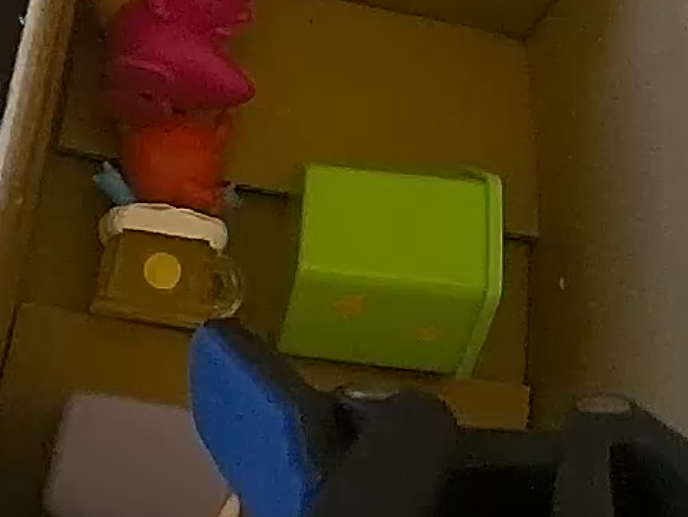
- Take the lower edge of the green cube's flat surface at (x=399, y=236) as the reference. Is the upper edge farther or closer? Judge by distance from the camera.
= Farther
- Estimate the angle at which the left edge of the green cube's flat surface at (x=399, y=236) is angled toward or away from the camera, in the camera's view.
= 14° toward
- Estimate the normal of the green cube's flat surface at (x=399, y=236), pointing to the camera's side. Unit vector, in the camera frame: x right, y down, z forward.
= [0.18, -0.29, -0.94]
